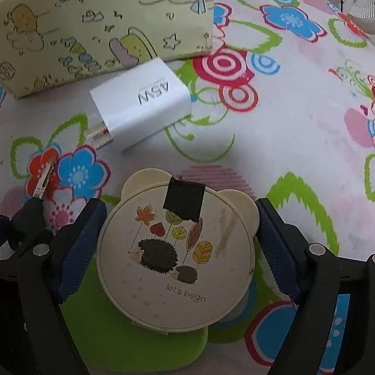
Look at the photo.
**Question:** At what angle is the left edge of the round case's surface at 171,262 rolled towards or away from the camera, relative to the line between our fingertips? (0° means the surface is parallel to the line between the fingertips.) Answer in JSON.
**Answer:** {"direction": "away", "degrees": 1}

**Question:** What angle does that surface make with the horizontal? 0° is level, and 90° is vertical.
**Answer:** 3°

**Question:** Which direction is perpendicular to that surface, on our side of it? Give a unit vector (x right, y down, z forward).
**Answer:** (0.01, -0.31, -0.95)

